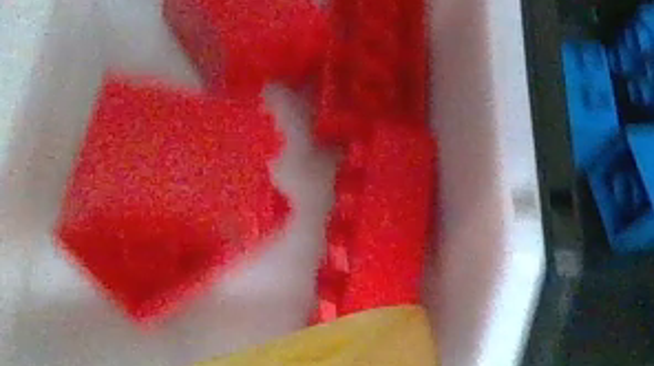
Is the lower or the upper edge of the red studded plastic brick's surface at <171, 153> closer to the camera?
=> lower
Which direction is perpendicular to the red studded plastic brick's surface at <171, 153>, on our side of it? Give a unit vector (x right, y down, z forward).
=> [0.21, -0.26, -0.94]
